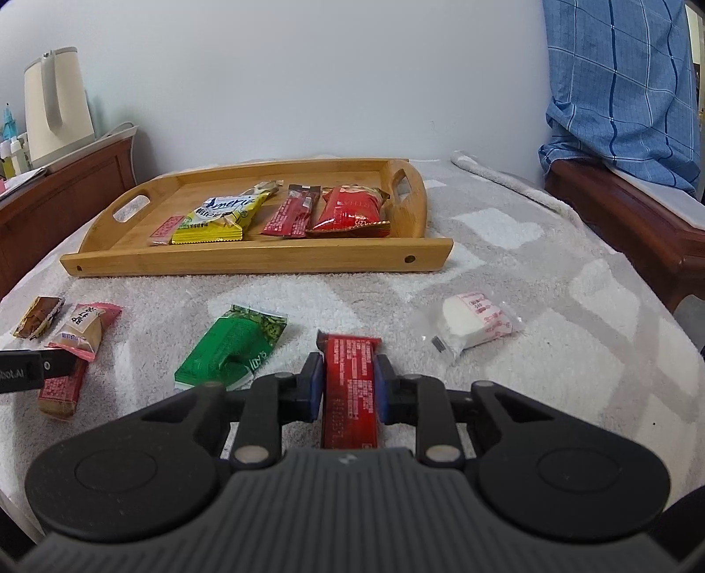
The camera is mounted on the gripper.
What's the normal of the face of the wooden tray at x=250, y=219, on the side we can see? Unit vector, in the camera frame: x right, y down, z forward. [-0.04, -0.84, -0.54]
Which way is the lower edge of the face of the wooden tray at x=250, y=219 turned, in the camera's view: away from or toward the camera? toward the camera
